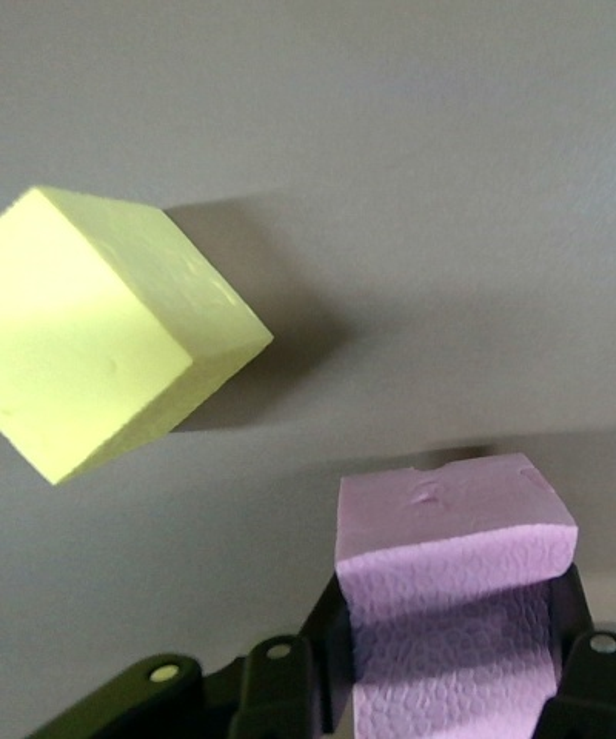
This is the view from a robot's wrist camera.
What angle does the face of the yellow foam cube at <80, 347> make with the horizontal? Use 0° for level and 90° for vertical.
1 deg
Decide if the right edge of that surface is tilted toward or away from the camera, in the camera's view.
Toward
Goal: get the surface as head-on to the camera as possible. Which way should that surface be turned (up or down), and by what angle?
Turn it 10 deg up
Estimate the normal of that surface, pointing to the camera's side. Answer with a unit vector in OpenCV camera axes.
x=-0.31, y=0.17, z=-0.93
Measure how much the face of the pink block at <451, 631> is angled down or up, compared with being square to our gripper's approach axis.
1 deg down
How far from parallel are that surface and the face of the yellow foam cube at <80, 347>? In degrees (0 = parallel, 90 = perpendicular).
12 deg
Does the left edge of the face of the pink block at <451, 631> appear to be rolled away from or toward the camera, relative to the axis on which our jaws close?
Toward
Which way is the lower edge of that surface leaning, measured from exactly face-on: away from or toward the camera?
Away
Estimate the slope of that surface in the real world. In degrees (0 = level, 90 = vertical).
13 deg
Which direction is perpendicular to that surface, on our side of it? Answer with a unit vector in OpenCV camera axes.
x=-0.11, y=0.12, z=-0.99
